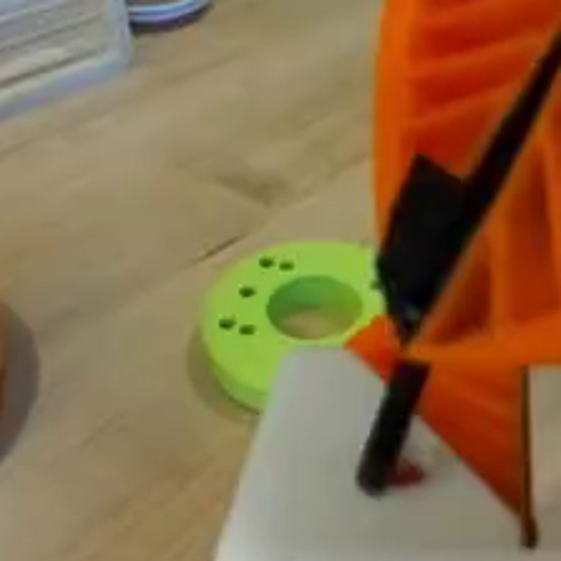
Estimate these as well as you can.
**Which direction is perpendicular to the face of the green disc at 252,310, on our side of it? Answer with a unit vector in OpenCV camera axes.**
x=-0.07, y=-0.74, z=-0.67

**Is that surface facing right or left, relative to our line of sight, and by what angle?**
8° left

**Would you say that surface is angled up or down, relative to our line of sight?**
up

